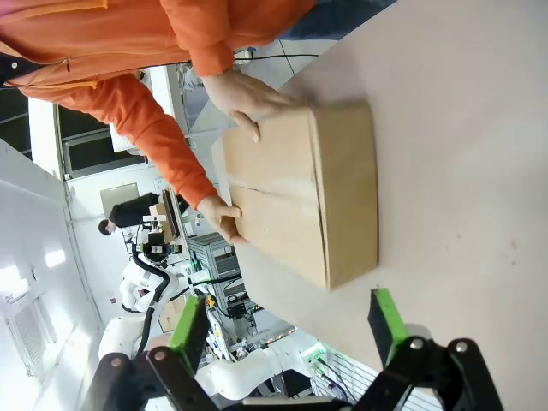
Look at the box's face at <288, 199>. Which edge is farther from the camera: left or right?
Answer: the left edge
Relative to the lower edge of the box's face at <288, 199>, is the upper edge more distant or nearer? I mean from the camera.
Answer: nearer
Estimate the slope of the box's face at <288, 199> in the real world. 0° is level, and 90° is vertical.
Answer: 1°
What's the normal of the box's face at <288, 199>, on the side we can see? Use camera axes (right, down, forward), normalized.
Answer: x=-0.87, y=0.25, z=-0.43
